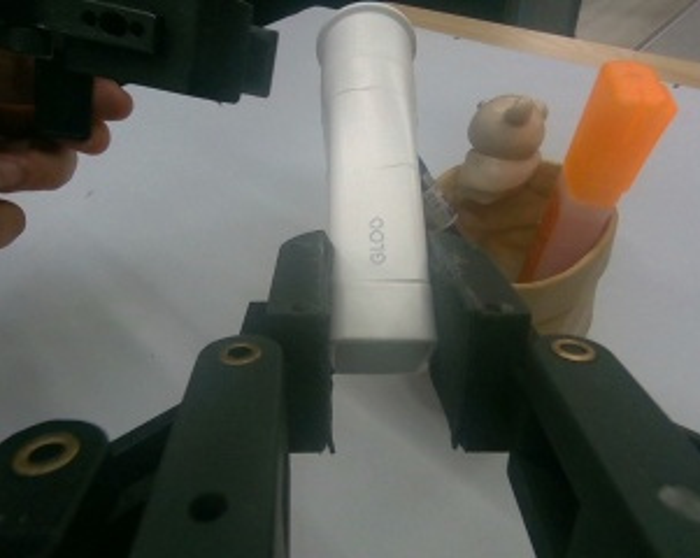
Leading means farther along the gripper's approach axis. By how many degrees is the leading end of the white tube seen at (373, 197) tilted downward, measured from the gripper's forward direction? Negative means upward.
-43
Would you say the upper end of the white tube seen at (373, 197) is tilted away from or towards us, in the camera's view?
away
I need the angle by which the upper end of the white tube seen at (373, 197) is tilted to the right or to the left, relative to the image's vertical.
3 degrees left
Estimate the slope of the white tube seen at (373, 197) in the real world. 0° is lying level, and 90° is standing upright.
16 degrees
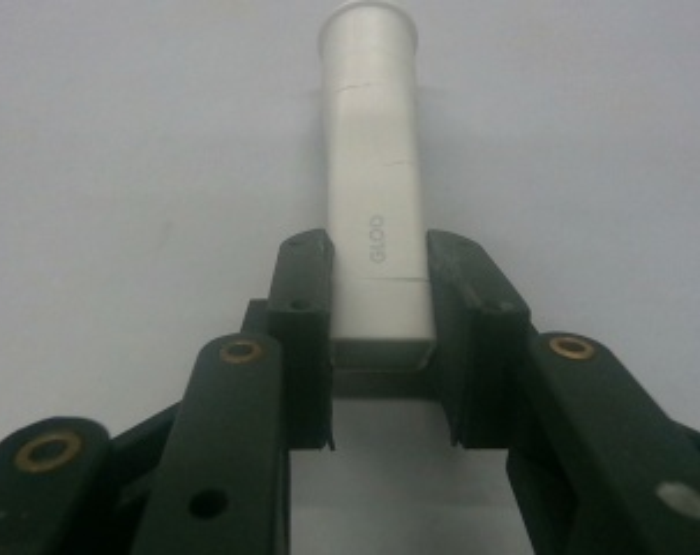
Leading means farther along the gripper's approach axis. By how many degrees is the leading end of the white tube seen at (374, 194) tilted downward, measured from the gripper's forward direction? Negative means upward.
-49
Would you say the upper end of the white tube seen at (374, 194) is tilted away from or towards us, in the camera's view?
away
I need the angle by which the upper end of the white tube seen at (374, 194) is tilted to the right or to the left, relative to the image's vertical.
3 degrees left
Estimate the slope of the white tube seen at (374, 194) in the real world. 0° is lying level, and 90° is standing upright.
6 degrees
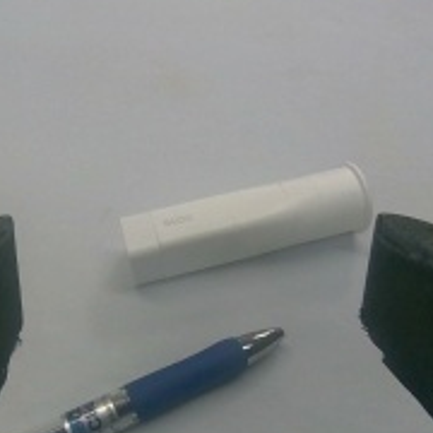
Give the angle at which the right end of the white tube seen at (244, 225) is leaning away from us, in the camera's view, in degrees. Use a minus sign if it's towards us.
13
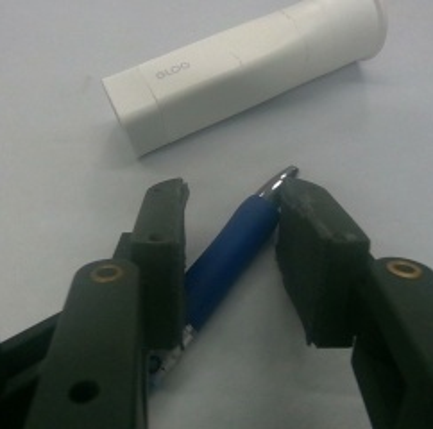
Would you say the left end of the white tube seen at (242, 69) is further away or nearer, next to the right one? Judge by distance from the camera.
nearer
